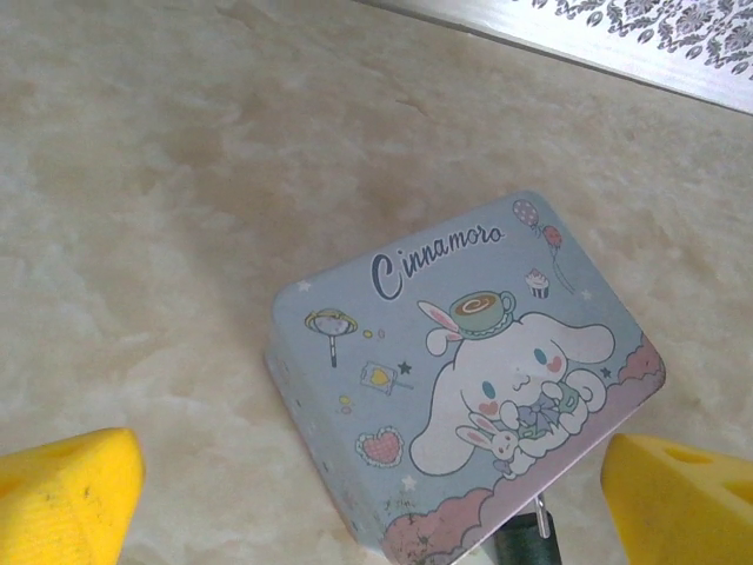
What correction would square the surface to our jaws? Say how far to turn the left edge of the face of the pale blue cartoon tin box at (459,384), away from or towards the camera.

turn it 16 degrees away from the camera

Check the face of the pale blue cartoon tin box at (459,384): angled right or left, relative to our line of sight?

right

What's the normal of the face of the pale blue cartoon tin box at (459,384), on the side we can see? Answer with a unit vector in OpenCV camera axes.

x=0.28, y=-0.42, z=-0.86

